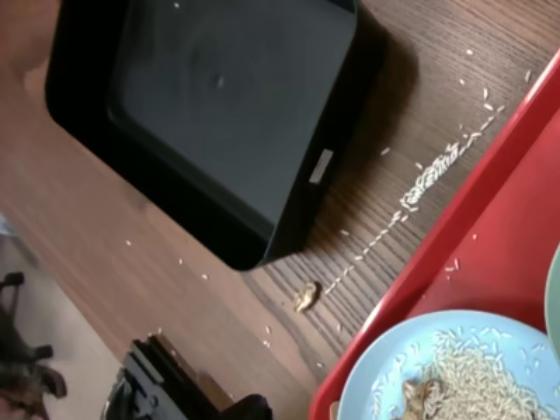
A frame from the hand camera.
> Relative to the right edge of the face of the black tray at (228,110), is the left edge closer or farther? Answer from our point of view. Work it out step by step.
Normal (right, down, forward): (-0.70, 0.02, -0.71)
Result: farther
